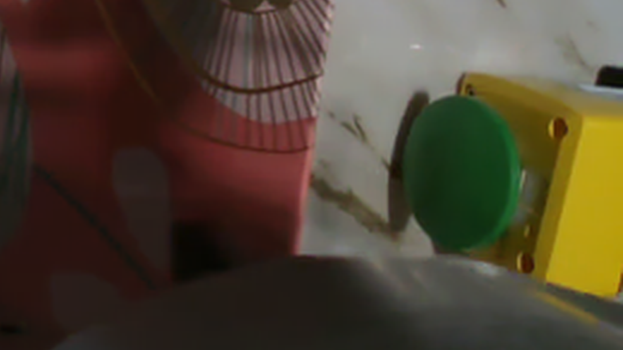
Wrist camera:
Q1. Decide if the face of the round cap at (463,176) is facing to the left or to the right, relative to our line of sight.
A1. left

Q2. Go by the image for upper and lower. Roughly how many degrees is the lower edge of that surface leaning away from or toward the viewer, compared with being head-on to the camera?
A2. 4° toward

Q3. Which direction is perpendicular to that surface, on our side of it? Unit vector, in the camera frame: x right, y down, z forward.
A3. (-0.80, -0.06, -0.60)

